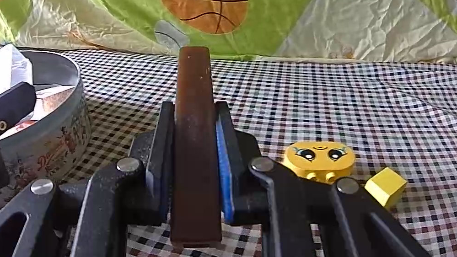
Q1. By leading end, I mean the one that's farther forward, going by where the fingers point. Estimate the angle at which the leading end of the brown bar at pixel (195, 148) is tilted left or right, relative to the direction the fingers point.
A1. Left by 1°.

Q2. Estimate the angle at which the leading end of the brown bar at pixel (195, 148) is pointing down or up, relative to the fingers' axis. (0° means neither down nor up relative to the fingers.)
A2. Up by 25°.

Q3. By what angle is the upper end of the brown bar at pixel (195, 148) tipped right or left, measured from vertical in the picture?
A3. Left by 2°.

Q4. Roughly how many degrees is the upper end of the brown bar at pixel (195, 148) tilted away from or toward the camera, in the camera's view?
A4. Away by 31°.

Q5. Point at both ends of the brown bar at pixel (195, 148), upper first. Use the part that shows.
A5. (192, 47) and (198, 247)

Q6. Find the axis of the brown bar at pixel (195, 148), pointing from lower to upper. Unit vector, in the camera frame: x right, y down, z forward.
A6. (-0.10, -0.85, 0.51)

